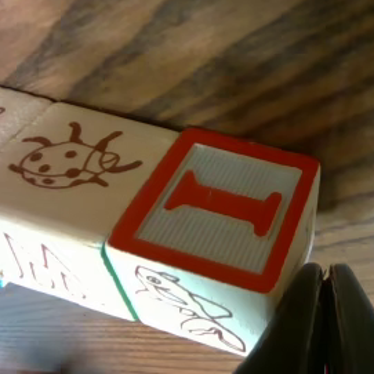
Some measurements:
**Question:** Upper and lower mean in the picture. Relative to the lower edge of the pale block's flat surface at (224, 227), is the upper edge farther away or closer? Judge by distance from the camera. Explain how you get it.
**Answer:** Normal (right, down, forward): [-0.15, -0.58, -0.80]
Result: farther away

